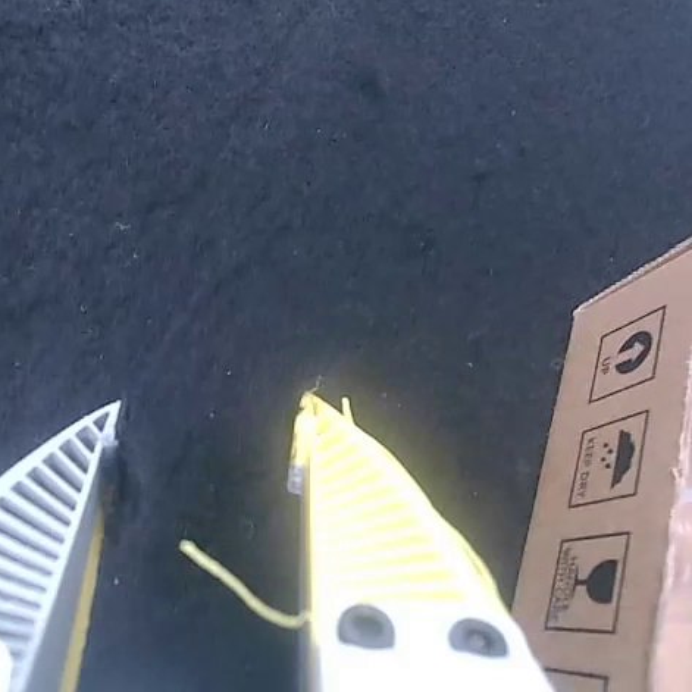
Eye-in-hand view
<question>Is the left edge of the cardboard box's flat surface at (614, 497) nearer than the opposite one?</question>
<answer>nope</answer>
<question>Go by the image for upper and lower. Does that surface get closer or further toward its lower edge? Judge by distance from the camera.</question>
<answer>closer</answer>
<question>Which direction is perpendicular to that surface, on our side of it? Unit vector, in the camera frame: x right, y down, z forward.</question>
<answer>[-0.87, -0.45, -0.20]</answer>
